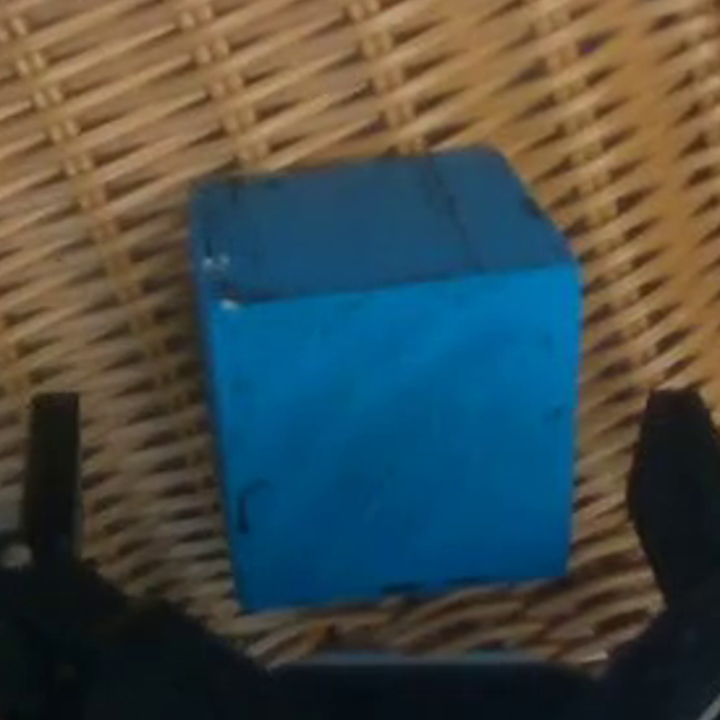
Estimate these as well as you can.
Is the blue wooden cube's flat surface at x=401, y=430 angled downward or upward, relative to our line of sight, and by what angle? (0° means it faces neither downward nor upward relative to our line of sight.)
downward by 23°
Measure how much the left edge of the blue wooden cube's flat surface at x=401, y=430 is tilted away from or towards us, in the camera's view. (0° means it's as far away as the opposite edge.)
towards us by 10°
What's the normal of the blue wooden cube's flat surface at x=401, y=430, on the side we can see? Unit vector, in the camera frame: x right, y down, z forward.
x=0.14, y=0.34, z=-0.93
